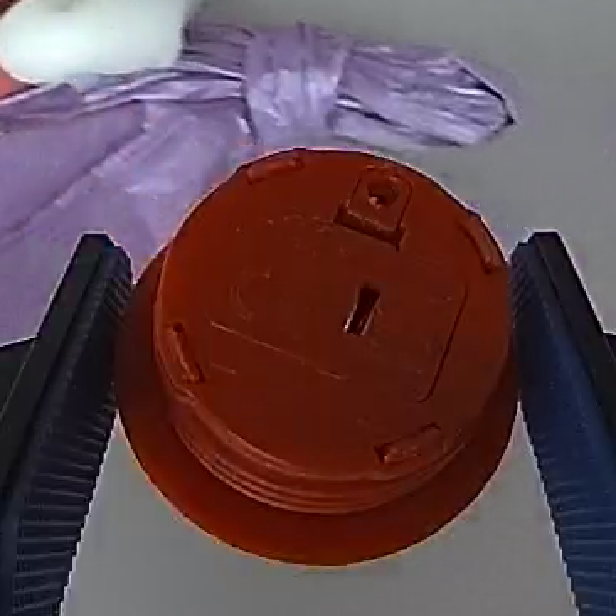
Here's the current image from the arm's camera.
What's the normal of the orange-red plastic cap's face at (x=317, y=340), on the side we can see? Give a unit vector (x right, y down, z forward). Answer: [0.08, -0.31, -0.95]
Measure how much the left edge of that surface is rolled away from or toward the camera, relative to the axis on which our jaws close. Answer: 5° toward
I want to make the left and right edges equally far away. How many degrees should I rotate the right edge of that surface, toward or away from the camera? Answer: turn it 5° toward the camera
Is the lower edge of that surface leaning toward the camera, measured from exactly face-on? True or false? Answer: true
